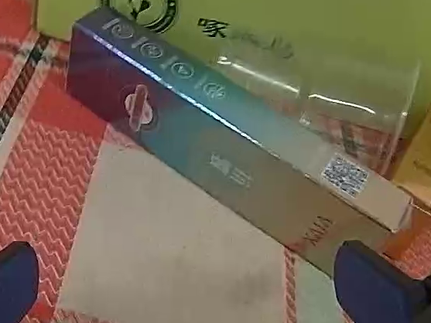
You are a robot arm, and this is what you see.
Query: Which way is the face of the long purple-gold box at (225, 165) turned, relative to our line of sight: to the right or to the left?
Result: left
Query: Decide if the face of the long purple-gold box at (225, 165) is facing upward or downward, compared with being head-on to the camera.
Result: down
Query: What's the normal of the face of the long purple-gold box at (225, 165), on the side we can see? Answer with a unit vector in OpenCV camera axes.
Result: x=-0.50, y=0.49, z=-0.71
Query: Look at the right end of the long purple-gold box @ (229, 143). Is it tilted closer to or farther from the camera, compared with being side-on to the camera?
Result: closer
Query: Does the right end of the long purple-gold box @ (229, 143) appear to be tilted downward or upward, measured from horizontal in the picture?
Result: down
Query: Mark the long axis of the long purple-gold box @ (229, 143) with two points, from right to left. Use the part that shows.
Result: (389, 251) and (68, 34)
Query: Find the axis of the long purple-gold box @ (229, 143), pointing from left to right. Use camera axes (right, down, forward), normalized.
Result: x=0.81, y=0.56, z=-0.20
